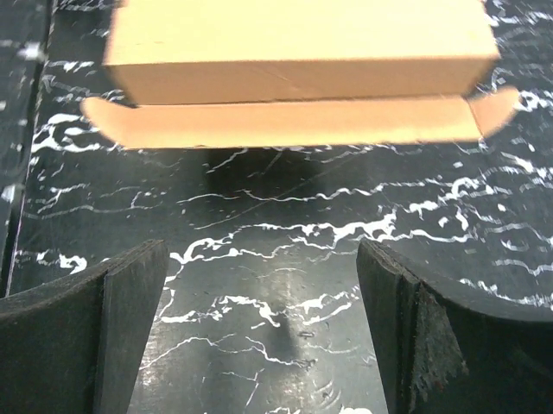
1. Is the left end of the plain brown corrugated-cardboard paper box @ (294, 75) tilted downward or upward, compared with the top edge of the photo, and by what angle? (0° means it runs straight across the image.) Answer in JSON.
{"direction": "none", "degrees": 0}
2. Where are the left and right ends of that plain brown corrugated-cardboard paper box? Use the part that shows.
(76, 77) and (523, 76)
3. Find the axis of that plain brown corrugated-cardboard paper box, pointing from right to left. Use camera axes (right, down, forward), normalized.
x=-1.00, y=0.01, z=-0.01
